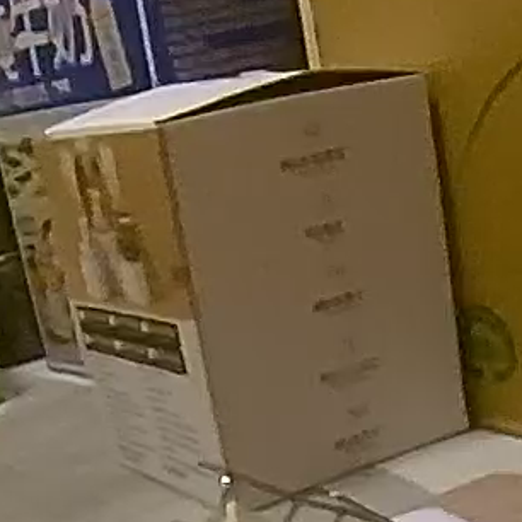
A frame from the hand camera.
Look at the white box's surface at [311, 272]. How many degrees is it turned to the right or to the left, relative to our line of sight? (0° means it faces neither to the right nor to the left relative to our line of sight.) to the right by 33°
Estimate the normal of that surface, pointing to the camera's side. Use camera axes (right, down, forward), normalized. x=0.51, y=0.07, z=-0.86
